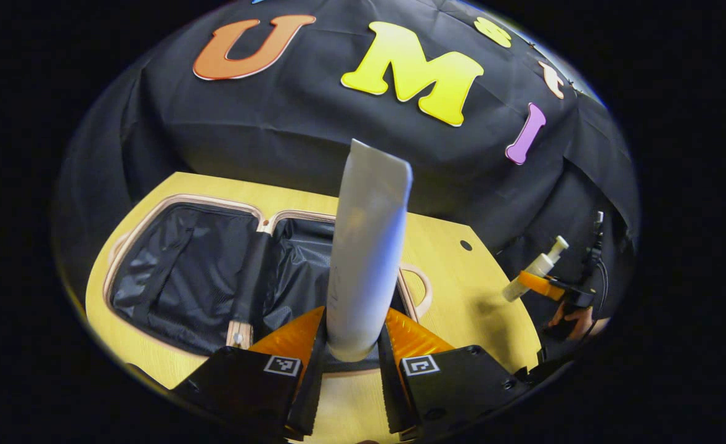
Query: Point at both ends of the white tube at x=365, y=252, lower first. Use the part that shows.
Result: x=344, y=361 and x=382, y=142
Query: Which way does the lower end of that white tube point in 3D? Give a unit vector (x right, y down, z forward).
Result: [-0.12, 0.95, 0.27]
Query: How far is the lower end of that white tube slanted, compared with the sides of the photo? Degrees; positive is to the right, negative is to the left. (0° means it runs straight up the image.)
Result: -10
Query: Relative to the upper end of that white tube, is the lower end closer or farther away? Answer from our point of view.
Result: farther away
